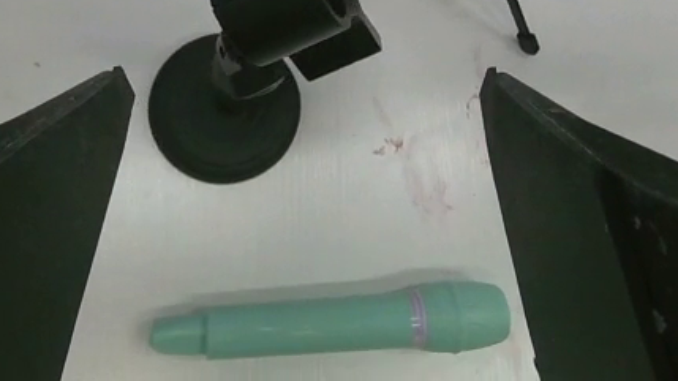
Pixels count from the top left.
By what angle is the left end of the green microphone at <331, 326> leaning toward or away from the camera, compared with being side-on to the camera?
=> toward the camera by 6°
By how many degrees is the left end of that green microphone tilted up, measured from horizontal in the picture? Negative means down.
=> -4
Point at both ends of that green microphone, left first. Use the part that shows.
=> <150, 338> and <509, 313>
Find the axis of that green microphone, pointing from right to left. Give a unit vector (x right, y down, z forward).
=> (-0.99, 0.05, -0.12)
